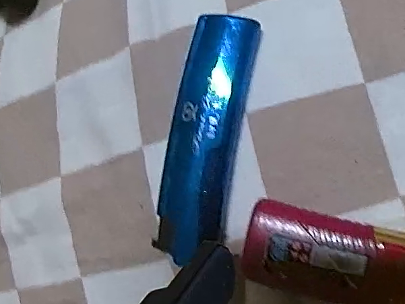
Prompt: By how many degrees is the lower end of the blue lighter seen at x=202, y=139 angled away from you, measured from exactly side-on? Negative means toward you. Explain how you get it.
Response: Ends: lower x=182, y=267; upper x=234, y=13
Axis, upper to lower (right, down, forward): x=-0.21, y=0.98, z=-0.05
Result: -5

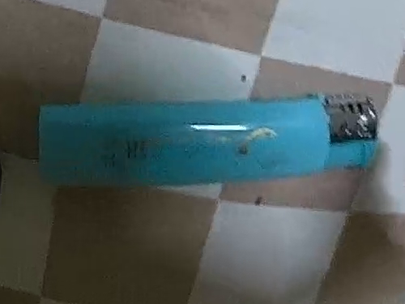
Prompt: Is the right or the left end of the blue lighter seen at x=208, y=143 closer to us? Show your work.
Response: Ends: right x=378, y=130; left x=39, y=145
Axis, left to right (right, down, forward): x=0.98, y=-0.04, z=0.20
Result: the left end

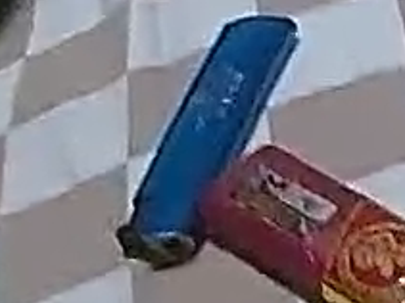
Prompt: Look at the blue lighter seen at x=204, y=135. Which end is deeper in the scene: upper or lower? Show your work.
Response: Ends: lower x=144, y=264; upper x=272, y=11
Axis, upper to lower (right, down, forward): x=-0.32, y=0.72, z=-0.62
Result: the upper end

